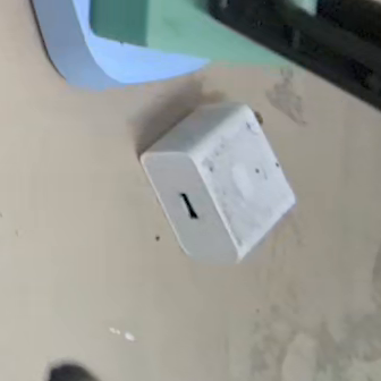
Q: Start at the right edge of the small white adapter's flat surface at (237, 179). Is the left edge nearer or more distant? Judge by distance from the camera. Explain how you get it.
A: Normal (right, down, forward): x=0.77, y=-0.06, z=-0.63
Result: nearer
